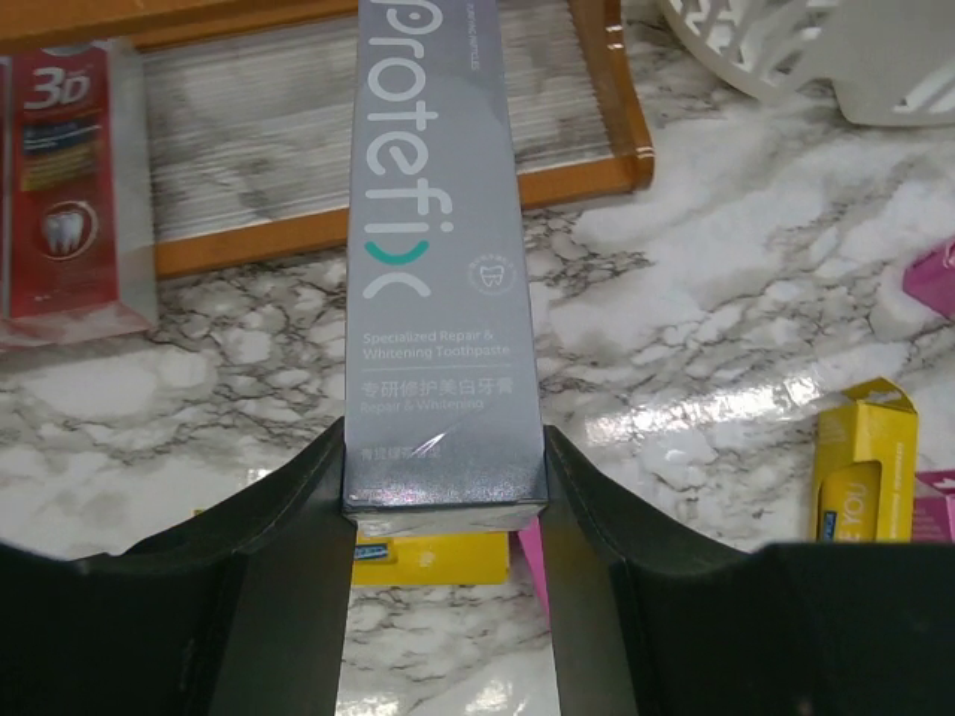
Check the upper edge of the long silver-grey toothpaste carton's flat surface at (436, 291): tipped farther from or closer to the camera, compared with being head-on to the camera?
farther
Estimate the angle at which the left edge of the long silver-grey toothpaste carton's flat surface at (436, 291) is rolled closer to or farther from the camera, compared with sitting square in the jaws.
3° closer
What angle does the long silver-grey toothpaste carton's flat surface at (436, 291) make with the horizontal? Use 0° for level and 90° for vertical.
11°
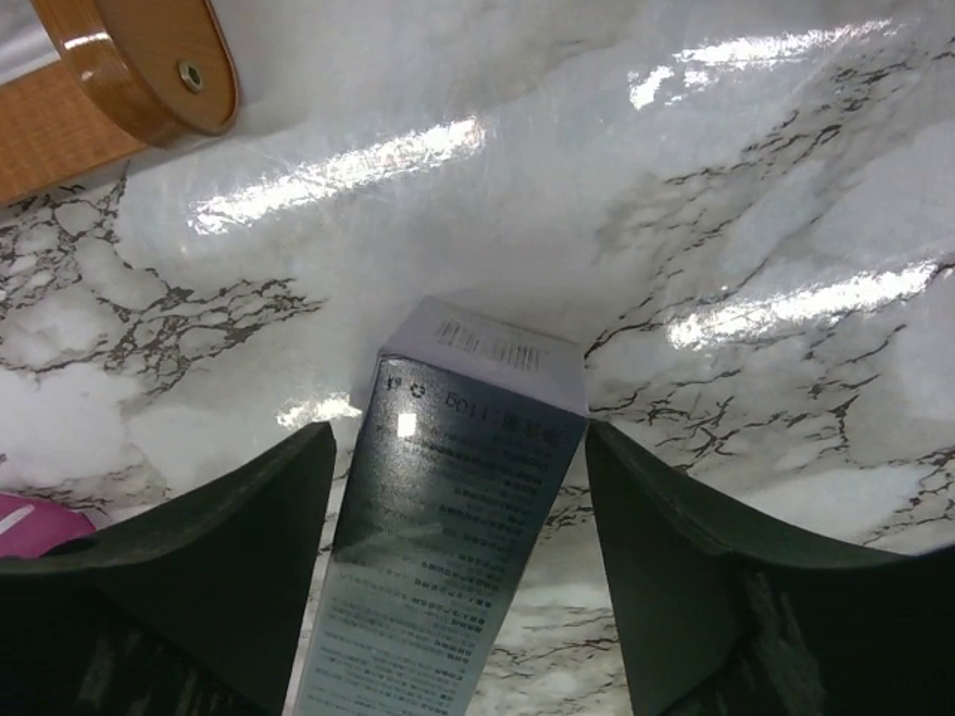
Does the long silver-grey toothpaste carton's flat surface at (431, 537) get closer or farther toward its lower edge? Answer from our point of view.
farther
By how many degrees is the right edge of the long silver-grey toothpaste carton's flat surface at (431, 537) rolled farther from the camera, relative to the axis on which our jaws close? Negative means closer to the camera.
-7
